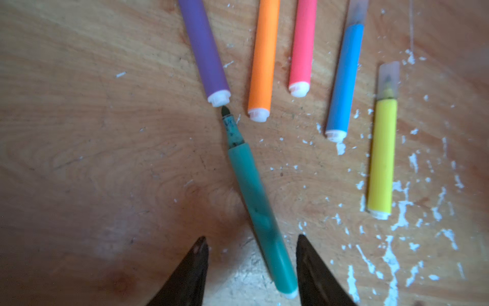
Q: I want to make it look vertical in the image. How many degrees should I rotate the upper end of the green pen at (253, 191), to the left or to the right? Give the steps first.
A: Ends: upper (223, 106); lower (292, 299)
Result: turn it 20 degrees right
